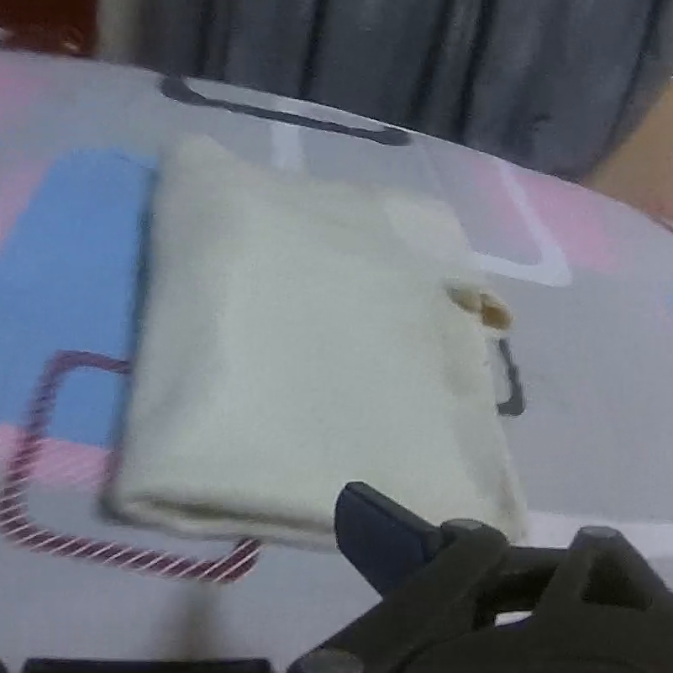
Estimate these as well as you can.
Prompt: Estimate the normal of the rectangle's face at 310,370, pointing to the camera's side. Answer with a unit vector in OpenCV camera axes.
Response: x=0.35, y=-0.64, z=-0.68

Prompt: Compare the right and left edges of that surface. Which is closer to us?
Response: Left

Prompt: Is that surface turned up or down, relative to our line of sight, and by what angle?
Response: Up by 40 degrees

